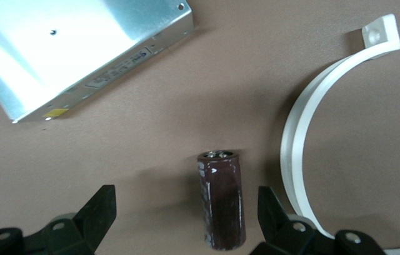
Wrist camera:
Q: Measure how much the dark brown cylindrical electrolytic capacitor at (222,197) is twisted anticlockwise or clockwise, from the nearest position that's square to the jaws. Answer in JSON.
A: {"direction": "anticlockwise", "degrees": 2}
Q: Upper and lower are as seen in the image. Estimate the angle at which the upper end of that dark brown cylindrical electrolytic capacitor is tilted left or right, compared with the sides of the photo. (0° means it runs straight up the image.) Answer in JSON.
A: {"direction": "left", "degrees": 3}
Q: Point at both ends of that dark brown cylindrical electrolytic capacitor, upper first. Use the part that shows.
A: (220,150) and (225,249)
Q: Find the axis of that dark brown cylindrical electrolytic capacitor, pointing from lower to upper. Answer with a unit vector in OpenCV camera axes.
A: [-0.06, -1.00, -0.07]
